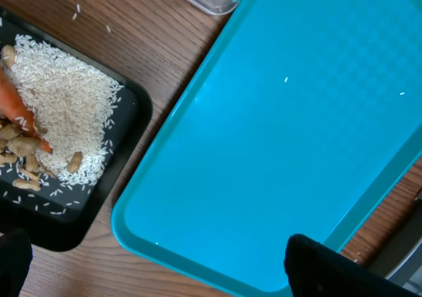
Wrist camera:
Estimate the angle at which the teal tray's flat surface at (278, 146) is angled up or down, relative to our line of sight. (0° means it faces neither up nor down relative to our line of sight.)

Down by 20°

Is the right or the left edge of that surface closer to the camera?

Left

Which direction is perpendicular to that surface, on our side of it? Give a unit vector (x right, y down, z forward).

[0.32, 0.29, -0.90]

